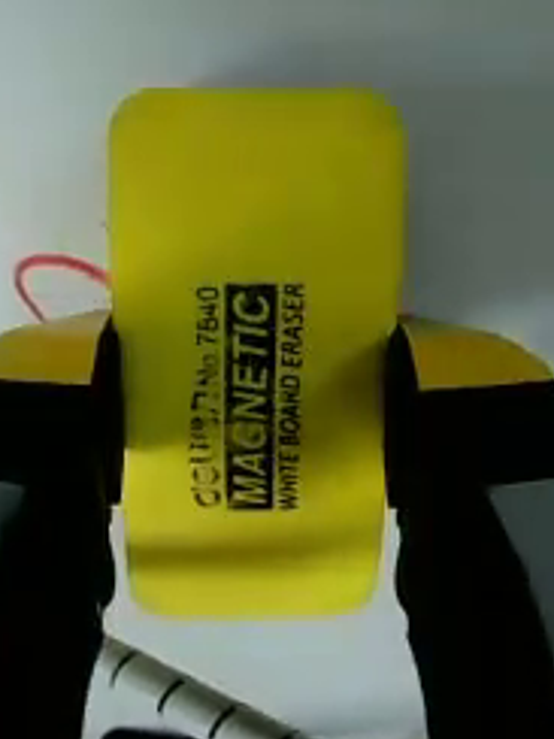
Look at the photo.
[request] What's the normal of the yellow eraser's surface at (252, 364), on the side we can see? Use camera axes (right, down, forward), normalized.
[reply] x=0.08, y=0.36, z=-0.93
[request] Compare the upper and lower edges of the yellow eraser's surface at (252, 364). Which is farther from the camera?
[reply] the lower edge
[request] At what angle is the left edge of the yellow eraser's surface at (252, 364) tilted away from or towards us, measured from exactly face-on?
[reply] towards us by 3 deg
